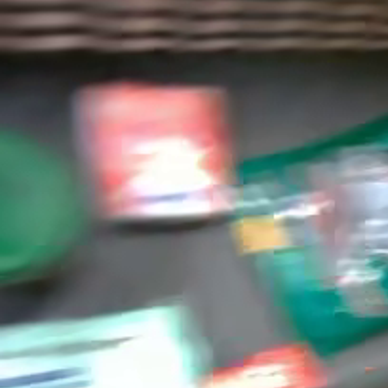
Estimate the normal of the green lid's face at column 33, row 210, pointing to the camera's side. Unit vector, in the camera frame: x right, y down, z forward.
(0.10, -0.21, -0.97)
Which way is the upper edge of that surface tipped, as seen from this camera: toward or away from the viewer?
away
